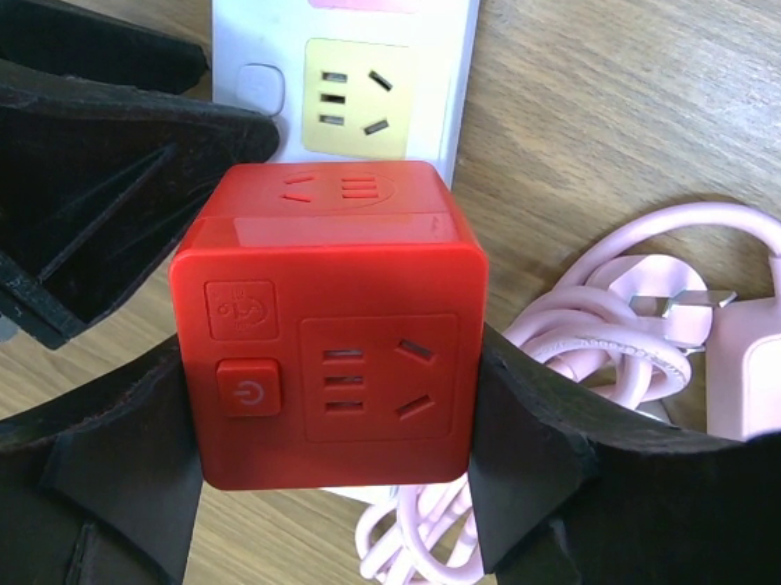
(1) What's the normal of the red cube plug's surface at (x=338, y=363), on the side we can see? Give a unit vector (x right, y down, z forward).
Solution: (0.10, 0.41, -0.91)
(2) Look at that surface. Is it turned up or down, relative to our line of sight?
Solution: down
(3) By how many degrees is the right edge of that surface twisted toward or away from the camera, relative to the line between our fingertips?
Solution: 3 deg away from the camera
